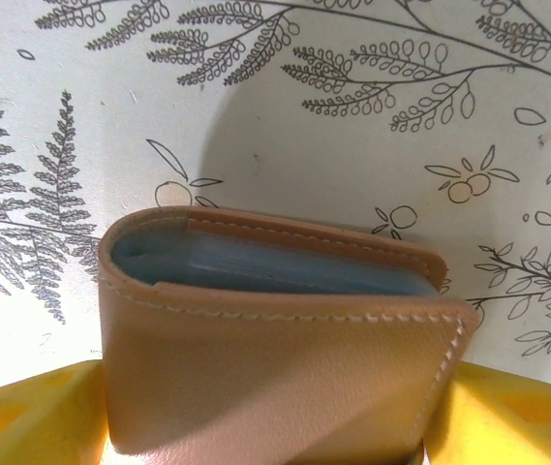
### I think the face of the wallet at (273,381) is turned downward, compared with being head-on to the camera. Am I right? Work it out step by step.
Normal (right, down, forward): (-0.02, 0.44, -0.90)
Result: Yes

